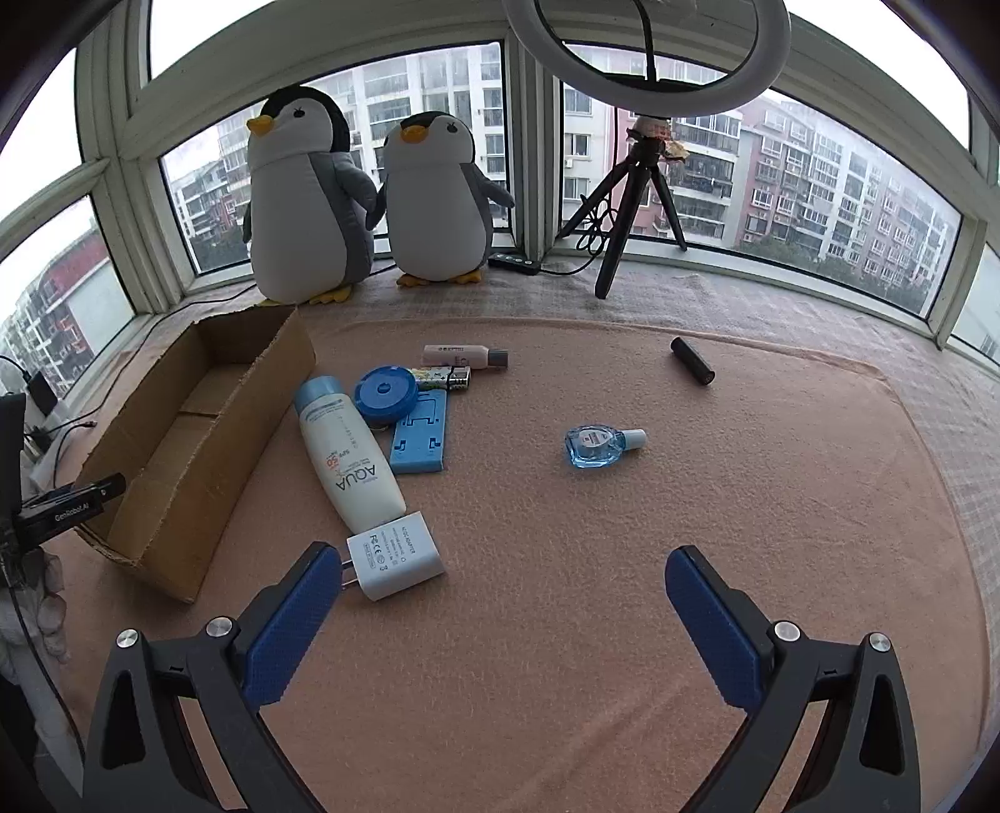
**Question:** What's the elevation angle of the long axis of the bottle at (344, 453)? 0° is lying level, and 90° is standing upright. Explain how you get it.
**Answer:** Ends: lower (380, 527); upper (312, 378)
Axis, upper to lower (right, down, forward): [0.56, 0.63, -0.54]
Up: [-0.04, -0.71, -0.70]
Result: 5 deg.

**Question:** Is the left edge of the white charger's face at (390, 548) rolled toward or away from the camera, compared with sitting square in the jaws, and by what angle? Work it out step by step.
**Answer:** Normal (right, down, forward): [-0.02, -0.70, -0.71]
Line between the fingertips: [1.00, 0.00, 0.00]
Result: 1 deg away from the camera.

